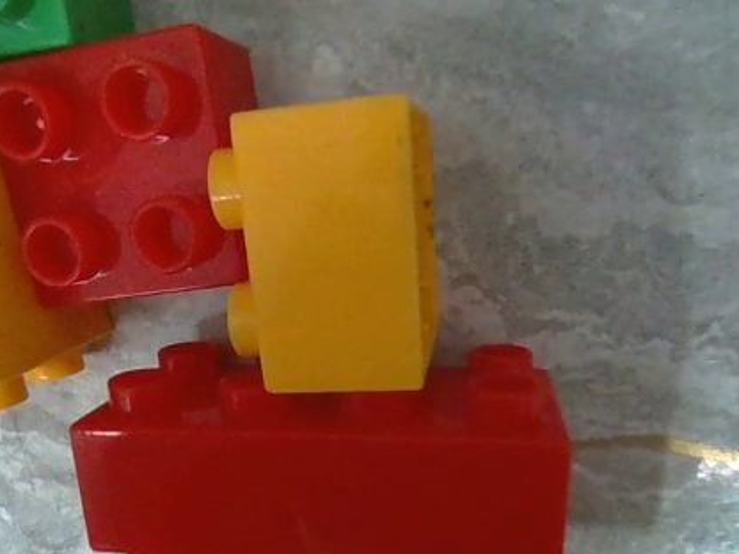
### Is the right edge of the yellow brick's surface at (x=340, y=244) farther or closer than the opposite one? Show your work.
Normal (right, down, forward): (-0.15, 0.15, -0.98)
Result: Closer.

